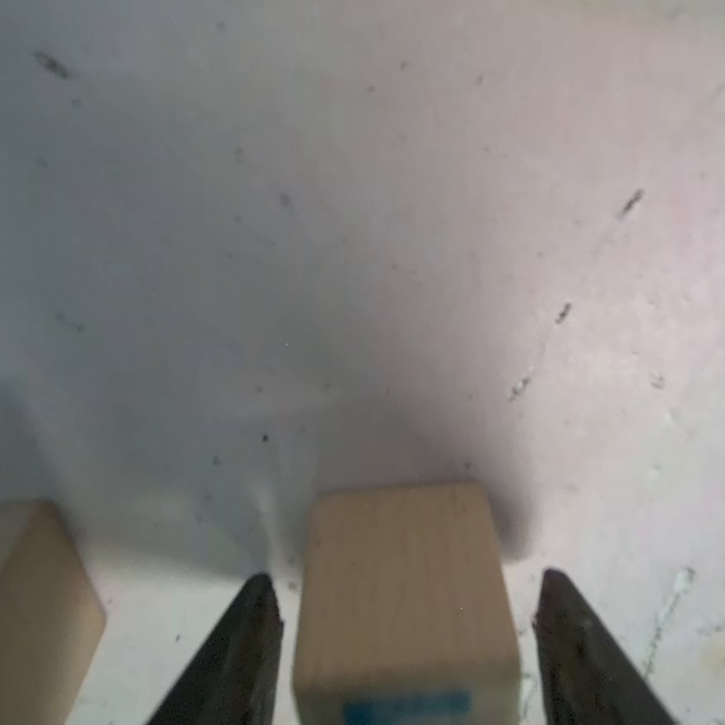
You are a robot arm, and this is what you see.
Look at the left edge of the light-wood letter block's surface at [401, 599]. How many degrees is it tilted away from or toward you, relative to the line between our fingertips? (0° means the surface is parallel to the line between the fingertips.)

2 deg away

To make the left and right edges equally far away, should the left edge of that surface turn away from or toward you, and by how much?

turn it 3 deg toward me

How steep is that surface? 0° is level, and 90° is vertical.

86 deg

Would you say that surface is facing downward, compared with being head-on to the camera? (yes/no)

no

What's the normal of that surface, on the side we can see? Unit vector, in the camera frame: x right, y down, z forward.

[-0.08, -0.79, -0.61]

